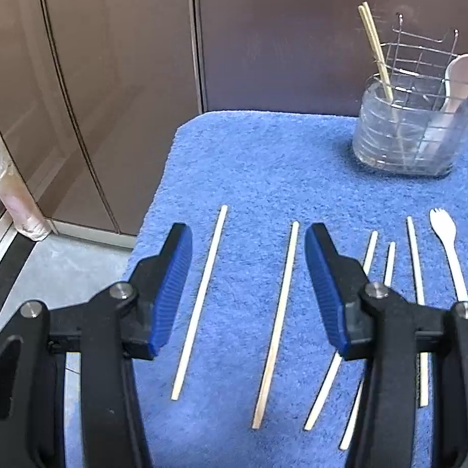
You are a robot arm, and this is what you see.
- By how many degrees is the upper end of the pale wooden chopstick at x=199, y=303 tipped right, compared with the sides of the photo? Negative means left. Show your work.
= Ends: upper x=225, y=204; lower x=174, y=400
Result: 15
